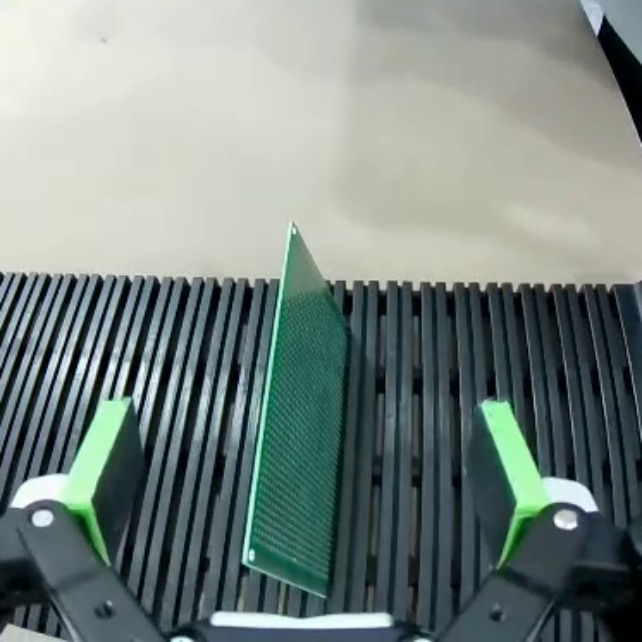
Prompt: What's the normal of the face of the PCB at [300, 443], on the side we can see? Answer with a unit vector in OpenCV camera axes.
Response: (0.96, -0.09, -0.28)

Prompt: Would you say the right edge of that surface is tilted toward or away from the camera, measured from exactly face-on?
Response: away from the camera

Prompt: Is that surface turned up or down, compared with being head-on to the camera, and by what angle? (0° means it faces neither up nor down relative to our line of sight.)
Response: 4° up

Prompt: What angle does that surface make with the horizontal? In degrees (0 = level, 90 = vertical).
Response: 78°

